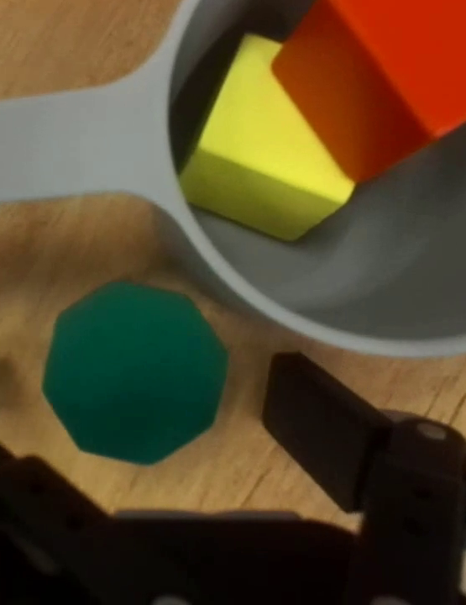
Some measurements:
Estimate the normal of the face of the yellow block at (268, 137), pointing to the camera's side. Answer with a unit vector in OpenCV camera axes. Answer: x=0.24, y=-0.07, z=-0.97
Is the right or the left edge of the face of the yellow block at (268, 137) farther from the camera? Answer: the right edge
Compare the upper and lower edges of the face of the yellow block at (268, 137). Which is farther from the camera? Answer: the upper edge
